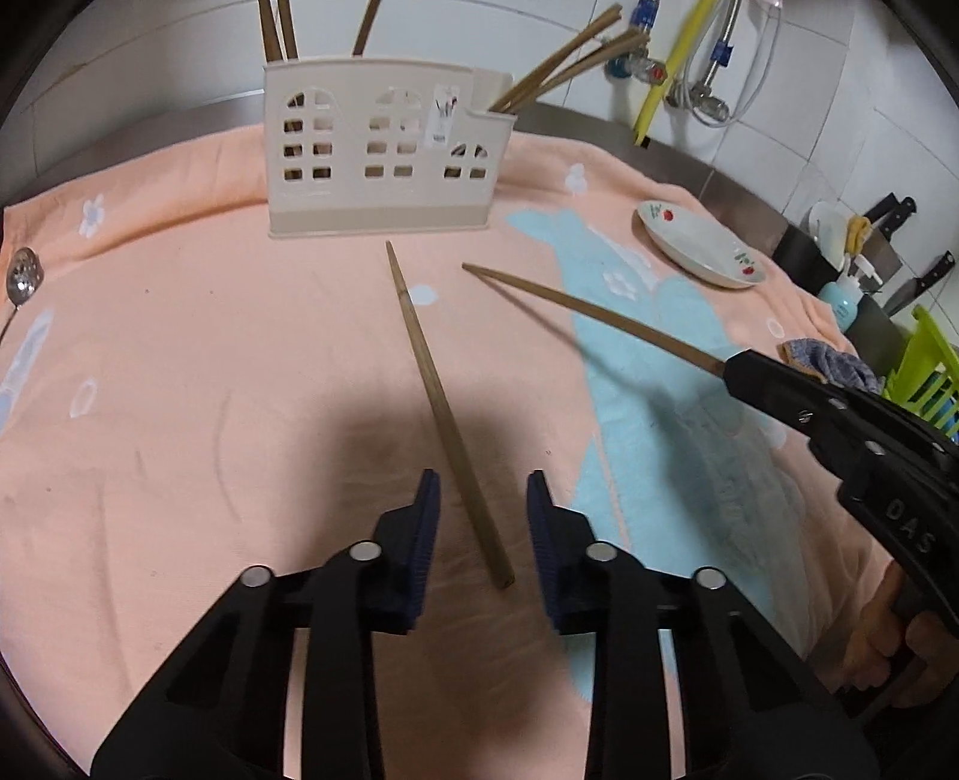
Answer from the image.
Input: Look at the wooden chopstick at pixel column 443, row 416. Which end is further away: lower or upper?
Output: Upper
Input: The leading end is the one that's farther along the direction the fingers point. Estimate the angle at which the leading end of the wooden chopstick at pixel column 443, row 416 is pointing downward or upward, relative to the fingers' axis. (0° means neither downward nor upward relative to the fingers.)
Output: 38 degrees up
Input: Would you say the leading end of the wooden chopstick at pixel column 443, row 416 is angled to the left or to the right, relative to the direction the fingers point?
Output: Left
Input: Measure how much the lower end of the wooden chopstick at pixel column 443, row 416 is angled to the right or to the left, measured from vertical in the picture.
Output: 19 degrees right
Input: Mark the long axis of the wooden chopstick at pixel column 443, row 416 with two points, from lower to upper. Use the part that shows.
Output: column 508, row 587 and column 386, row 241
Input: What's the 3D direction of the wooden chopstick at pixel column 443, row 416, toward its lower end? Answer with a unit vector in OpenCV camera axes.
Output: x=0.33, y=0.76, z=-0.55
